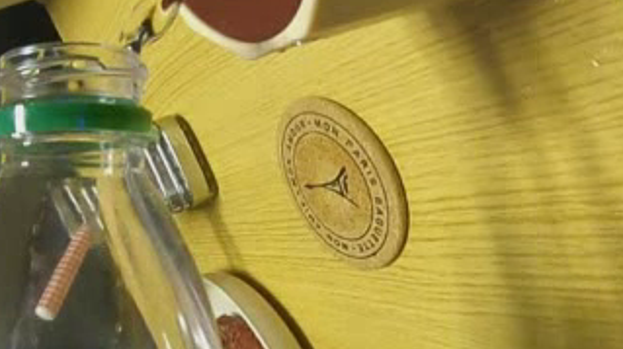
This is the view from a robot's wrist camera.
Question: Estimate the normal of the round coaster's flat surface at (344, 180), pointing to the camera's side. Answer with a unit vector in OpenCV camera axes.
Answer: [-0.79, 0.36, -0.49]

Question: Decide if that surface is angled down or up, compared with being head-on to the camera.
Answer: down

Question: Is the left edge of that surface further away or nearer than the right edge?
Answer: further away

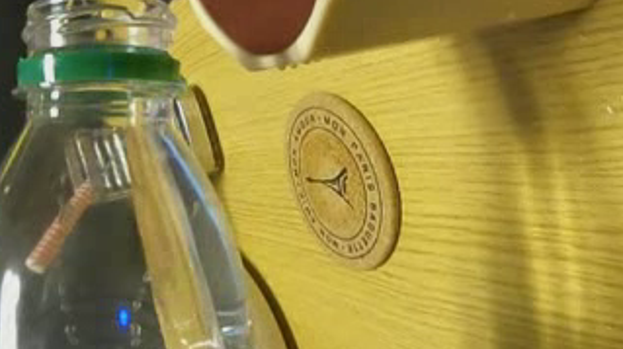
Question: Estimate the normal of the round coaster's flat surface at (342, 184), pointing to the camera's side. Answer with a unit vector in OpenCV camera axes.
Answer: [-0.86, 0.26, -0.44]

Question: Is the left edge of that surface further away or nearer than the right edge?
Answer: further away

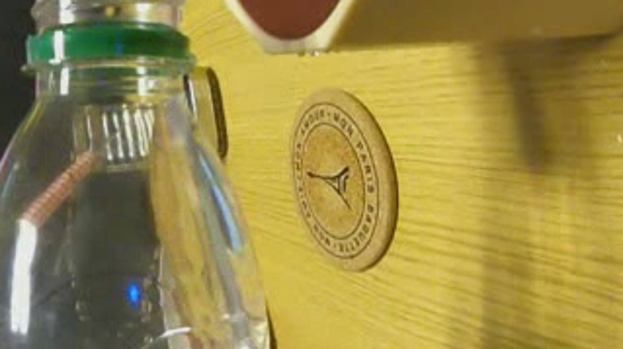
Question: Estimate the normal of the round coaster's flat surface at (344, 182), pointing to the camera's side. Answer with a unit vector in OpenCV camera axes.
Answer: [-0.88, 0.13, -0.46]

